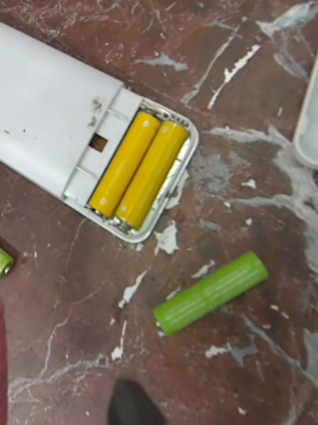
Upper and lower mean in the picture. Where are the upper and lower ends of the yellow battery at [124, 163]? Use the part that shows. [151, 115] and [98, 212]
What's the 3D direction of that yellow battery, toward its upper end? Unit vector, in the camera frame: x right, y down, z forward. [0.50, -0.86, 0.08]
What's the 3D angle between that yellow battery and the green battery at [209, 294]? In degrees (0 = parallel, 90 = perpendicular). 28 degrees
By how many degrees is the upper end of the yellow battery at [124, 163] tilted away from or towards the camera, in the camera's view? 7 degrees away
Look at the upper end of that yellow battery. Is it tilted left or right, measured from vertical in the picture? Right
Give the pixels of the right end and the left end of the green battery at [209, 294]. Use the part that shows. [262, 262] and [159, 324]
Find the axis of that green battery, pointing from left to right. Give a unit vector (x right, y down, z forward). [0.84, -0.53, 0.05]
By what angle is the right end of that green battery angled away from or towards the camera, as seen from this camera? 3 degrees away
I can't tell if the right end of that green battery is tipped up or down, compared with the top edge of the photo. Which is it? Up
